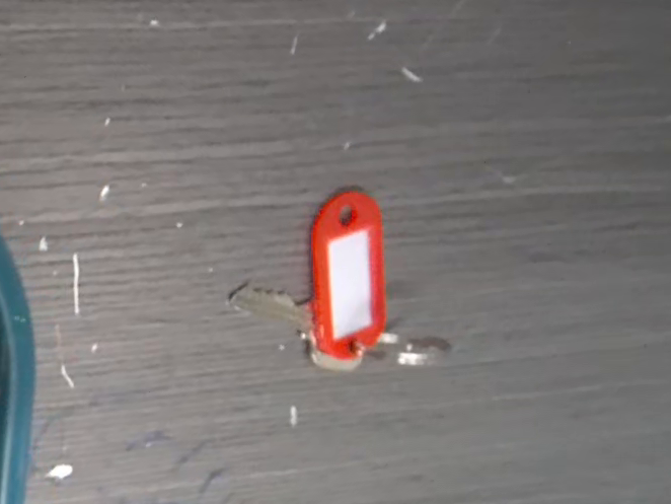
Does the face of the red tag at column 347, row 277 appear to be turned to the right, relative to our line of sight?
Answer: yes
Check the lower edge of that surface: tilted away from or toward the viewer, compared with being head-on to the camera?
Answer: away
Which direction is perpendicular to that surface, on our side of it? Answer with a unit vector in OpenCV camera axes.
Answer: (0.72, 0.16, -0.67)
